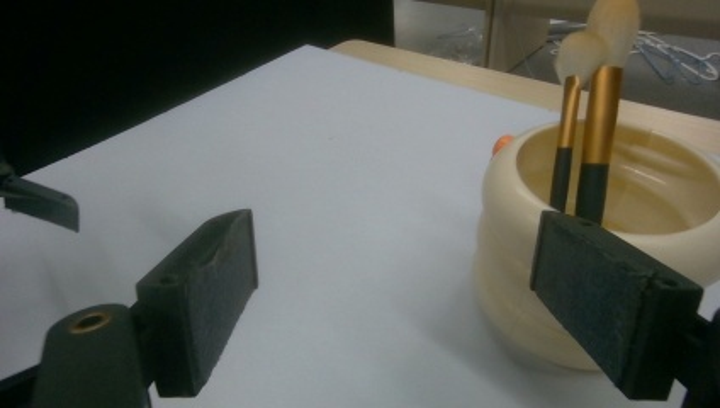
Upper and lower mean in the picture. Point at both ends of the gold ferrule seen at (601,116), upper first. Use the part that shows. (609,66) and (594,163)
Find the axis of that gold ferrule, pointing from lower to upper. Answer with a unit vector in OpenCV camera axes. (0.04, -0.98, -0.17)
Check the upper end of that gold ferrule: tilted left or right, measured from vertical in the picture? Right.
